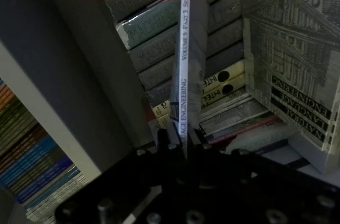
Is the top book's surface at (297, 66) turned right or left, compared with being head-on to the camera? Left.
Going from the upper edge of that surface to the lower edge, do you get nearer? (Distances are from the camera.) No.
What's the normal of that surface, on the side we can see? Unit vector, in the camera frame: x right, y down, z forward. [-0.92, 0.39, -0.08]
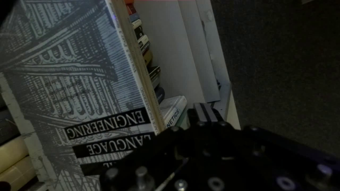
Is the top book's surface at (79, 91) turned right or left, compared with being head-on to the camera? Left.
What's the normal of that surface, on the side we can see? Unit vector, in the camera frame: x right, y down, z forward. [-0.35, 0.27, -0.90]
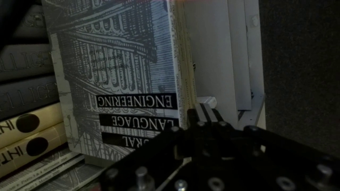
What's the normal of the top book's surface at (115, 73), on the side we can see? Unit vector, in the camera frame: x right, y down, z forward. [-0.49, 0.18, -0.85]
